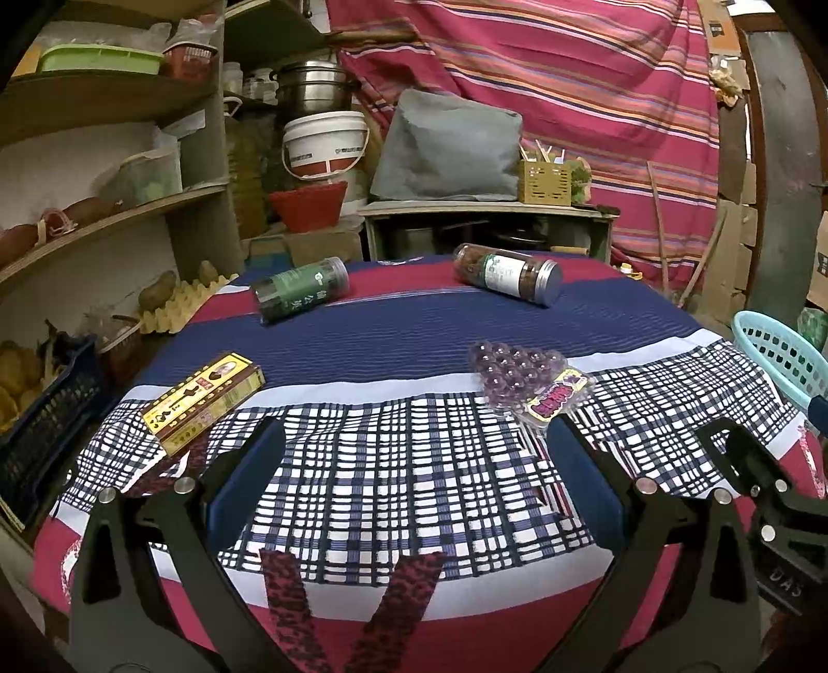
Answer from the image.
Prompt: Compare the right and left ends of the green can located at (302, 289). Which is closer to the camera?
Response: left

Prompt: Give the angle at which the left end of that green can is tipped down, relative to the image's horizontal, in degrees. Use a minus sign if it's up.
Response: 22

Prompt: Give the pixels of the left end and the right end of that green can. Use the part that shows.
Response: (257, 307) and (347, 272)

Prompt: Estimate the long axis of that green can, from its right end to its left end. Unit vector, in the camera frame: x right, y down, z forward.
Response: (-0.74, 0.40, -0.53)

